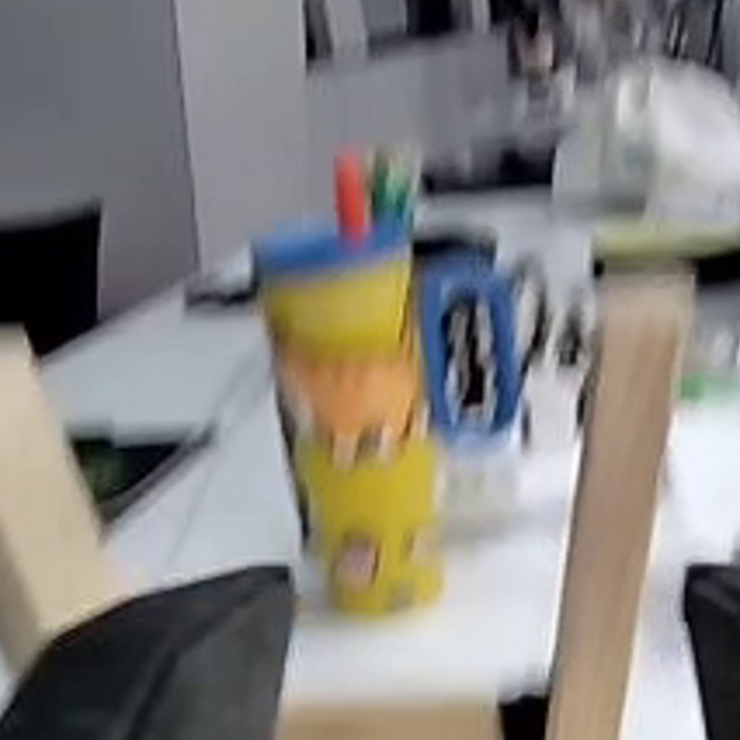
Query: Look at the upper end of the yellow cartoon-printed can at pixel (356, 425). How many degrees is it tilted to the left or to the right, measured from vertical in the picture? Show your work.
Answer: Ends: upper (319, 226); lower (392, 612)
Result: 11 deg to the left
